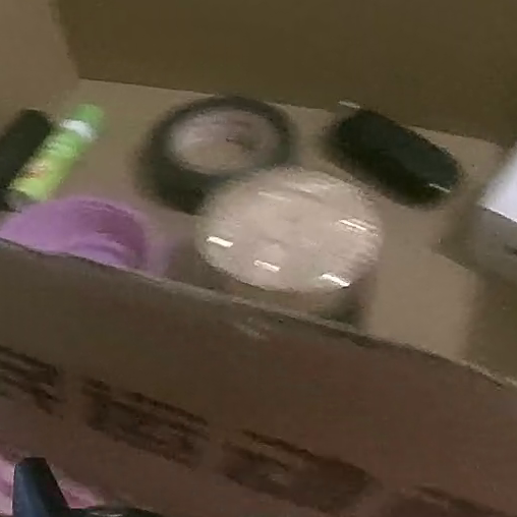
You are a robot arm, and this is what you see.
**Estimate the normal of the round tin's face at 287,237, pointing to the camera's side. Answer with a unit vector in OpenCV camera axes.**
[-0.10, -0.60, -0.79]

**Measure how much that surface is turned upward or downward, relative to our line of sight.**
Upward by 39°

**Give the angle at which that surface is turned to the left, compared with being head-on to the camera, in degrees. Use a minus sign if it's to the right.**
6

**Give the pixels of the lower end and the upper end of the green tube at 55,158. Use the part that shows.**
14,212 and 95,104

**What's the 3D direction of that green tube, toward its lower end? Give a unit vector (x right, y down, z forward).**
[-0.33, 0.70, -0.63]

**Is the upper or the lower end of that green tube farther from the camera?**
The upper end

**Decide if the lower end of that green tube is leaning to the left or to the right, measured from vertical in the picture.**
To the left

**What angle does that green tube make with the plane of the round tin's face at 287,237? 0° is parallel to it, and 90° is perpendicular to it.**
6°

